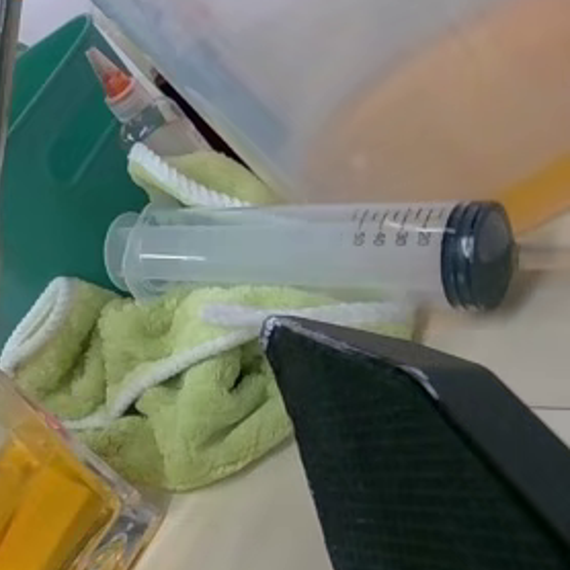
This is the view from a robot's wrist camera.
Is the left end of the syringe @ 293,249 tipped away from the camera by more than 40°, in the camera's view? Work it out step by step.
Ends: left 107,250; right 518,248
Axis, right to left (right, down, forward): [-0.88, -0.03, 0.47]
Result: No.

